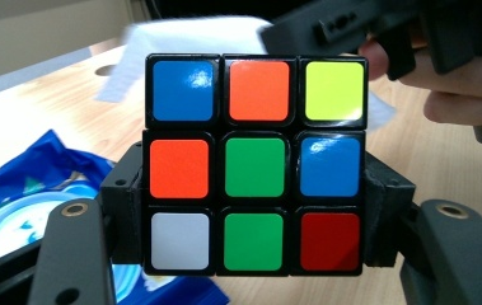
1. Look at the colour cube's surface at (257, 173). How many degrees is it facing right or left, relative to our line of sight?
8 degrees right.
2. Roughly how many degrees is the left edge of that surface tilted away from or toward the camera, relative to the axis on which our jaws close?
1 degree away.
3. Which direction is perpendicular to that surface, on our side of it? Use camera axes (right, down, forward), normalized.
(0.08, 0.03, -1.00)
